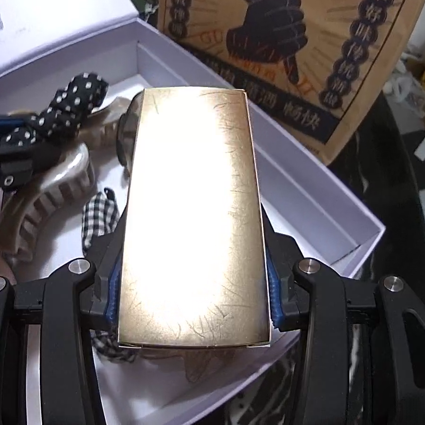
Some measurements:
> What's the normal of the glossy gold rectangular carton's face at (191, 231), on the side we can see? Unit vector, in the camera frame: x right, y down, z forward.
(0.07, -0.35, -0.93)
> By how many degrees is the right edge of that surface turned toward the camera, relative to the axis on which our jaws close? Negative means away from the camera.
-1
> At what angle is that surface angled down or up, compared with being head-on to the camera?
Up by 17°
